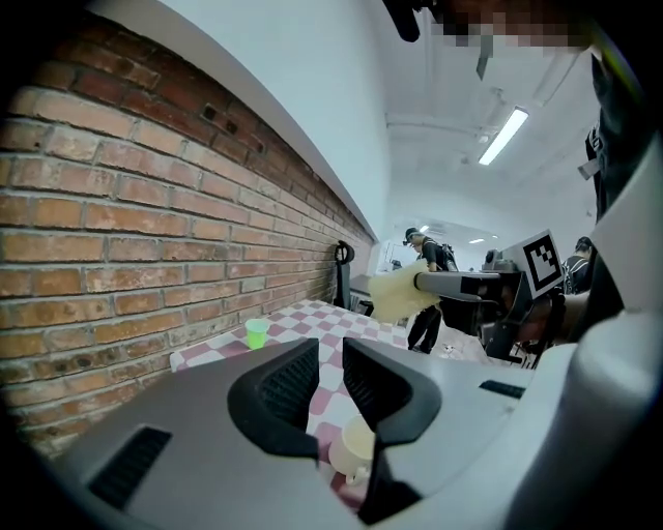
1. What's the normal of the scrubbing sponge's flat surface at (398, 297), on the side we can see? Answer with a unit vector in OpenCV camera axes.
[-0.34, -0.25, -0.91]
